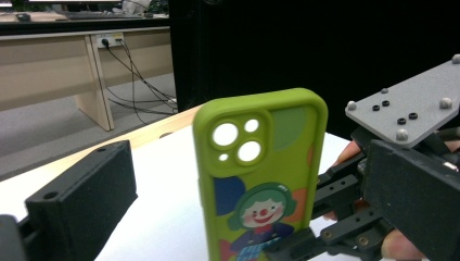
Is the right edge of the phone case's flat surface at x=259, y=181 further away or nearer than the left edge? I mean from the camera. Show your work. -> Normal (right, down, forward): (0.28, 0.44, -0.85)
Result: further away
